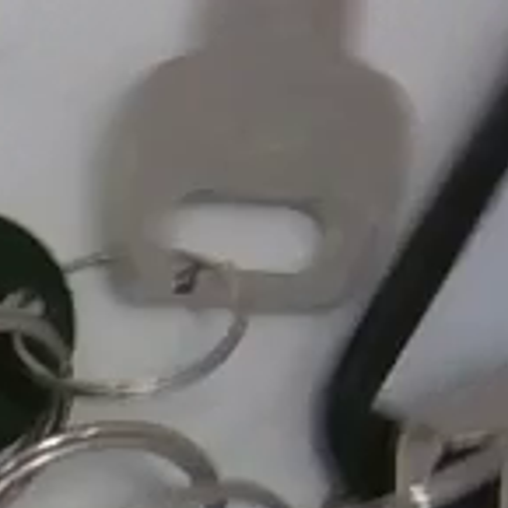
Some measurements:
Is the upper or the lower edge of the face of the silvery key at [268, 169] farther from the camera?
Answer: Upper.
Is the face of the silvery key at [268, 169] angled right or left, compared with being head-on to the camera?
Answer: Right.
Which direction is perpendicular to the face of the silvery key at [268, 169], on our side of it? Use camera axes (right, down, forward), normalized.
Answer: (0.44, -0.11, -0.89)
